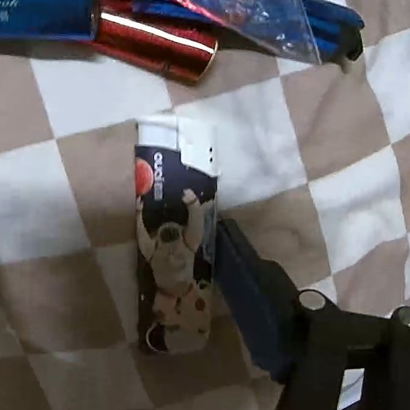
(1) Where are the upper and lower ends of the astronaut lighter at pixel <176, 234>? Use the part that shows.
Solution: <170, 114> and <175, 353>
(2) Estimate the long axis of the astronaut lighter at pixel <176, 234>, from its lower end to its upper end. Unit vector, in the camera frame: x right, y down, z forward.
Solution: x=-0.04, y=-0.98, z=-0.18
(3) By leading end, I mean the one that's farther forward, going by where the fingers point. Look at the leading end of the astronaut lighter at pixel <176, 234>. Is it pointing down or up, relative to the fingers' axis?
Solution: up
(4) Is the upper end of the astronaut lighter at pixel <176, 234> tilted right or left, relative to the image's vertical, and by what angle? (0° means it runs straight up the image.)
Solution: left by 1 degree
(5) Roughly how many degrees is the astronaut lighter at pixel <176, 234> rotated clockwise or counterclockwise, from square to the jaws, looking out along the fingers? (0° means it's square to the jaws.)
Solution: counterclockwise by 4 degrees
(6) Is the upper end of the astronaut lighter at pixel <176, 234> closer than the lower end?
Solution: yep
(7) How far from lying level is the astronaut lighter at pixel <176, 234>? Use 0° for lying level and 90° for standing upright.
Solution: 2 degrees
